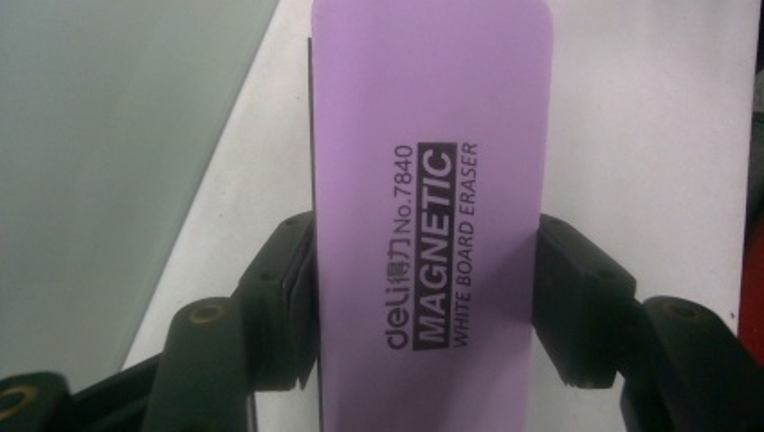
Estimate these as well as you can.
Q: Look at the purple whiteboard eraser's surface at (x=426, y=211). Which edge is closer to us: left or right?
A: Left.
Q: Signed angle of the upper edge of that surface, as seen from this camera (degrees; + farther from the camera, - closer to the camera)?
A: -6
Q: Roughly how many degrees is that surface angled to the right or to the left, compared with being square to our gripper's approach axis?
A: Right by 8 degrees.
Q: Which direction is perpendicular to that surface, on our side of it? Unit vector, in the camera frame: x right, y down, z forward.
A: x=0.14, y=0.11, z=-0.98
